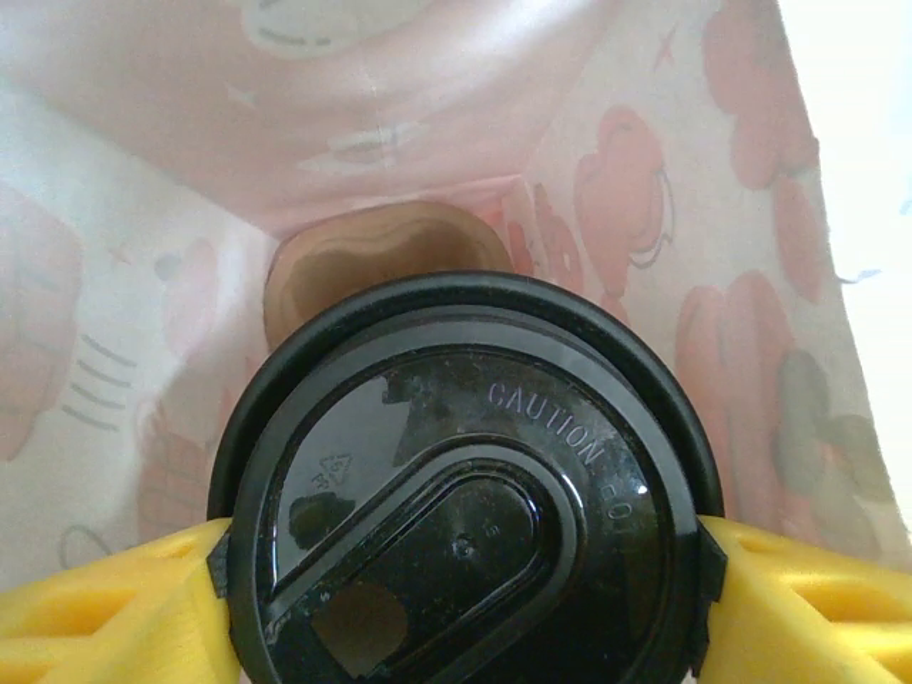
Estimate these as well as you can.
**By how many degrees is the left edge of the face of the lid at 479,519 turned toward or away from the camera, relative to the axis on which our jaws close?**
0 degrees

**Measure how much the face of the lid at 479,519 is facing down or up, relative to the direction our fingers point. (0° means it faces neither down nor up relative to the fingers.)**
up by 29 degrees

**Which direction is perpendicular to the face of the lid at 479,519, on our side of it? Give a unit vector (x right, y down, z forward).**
x=-0.02, y=-0.05, z=-1.00

